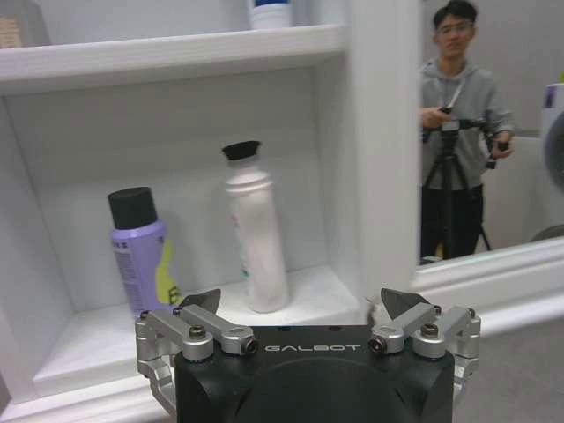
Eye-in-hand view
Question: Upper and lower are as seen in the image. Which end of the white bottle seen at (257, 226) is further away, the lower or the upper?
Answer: lower

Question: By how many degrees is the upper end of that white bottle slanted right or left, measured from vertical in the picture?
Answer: 11° left

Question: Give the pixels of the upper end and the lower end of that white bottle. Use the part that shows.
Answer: (240, 142) and (273, 311)

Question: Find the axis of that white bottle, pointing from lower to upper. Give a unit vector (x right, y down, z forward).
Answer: x=-0.16, y=-0.95, z=-0.27

